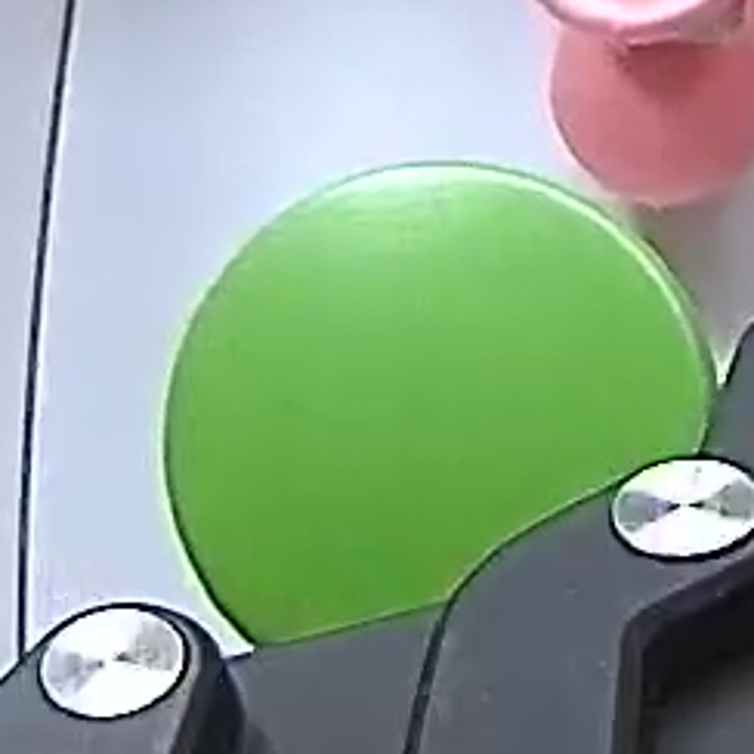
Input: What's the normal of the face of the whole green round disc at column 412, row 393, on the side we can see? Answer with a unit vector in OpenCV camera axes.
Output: x=-0.30, y=-0.29, z=-0.91
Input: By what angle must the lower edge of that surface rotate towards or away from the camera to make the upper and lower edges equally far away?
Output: turn it 17° away from the camera
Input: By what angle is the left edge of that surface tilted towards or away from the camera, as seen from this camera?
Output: 18° away
